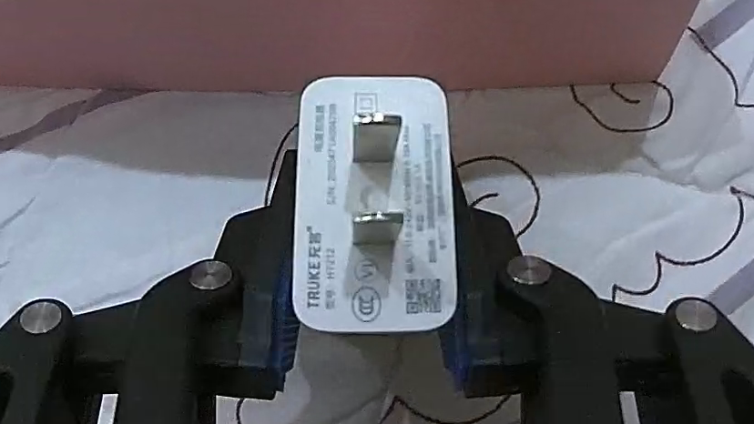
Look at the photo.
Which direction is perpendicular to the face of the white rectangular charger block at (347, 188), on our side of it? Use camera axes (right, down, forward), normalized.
x=-0.15, y=-0.19, z=-0.97
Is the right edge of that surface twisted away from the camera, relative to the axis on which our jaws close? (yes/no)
no
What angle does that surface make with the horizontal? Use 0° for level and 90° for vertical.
4 degrees
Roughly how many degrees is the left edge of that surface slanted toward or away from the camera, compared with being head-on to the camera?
12 degrees away
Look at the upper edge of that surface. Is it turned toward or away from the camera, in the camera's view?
away
